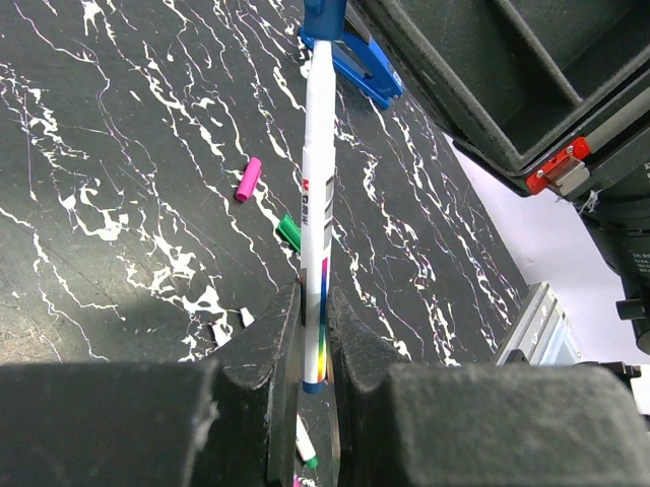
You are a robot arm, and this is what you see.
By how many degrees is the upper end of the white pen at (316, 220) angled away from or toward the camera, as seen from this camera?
toward by 20 degrees
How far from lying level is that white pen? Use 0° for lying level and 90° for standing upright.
35 degrees
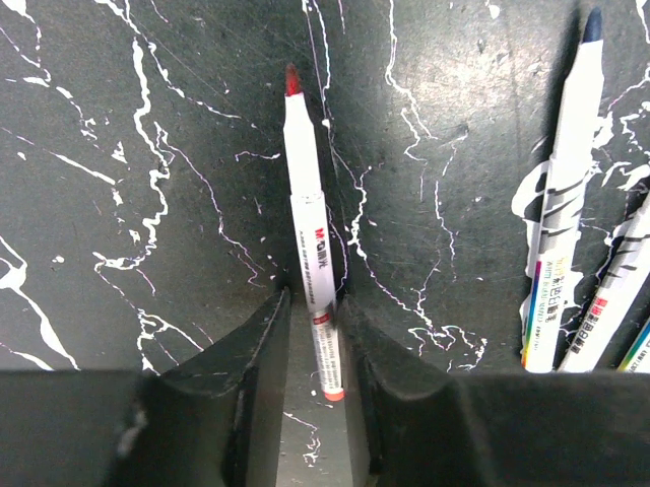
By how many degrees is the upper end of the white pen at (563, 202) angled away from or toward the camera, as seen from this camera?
toward by 34 degrees
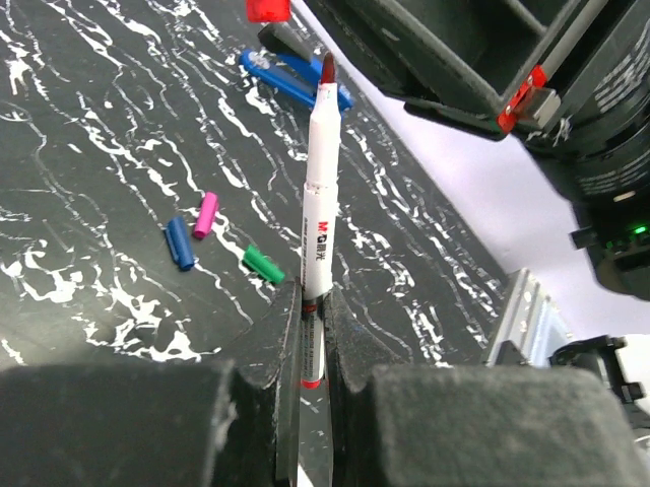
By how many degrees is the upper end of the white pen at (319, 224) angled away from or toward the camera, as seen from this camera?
toward by 35 degrees
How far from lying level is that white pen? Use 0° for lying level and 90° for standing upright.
51 degrees
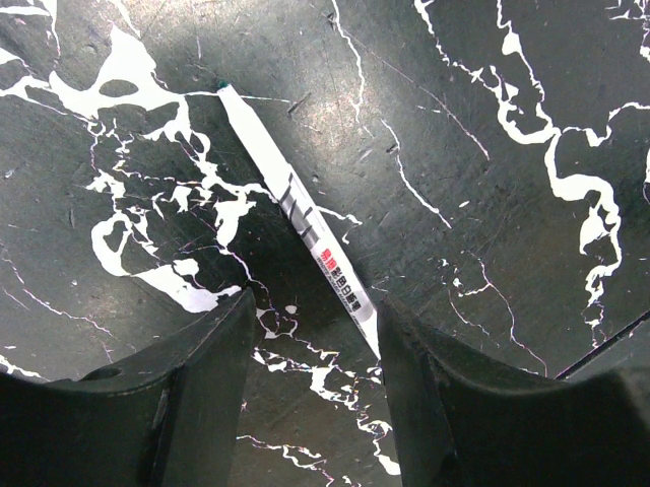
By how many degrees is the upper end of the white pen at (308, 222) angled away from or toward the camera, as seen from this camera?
toward by 28 degrees
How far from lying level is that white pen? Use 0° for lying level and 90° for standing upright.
1 degree
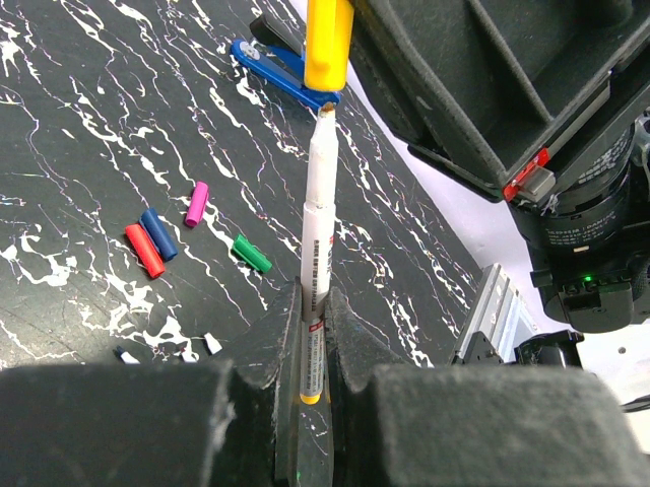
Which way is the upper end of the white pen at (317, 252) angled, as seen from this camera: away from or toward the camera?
toward
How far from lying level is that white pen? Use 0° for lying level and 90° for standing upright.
44 degrees
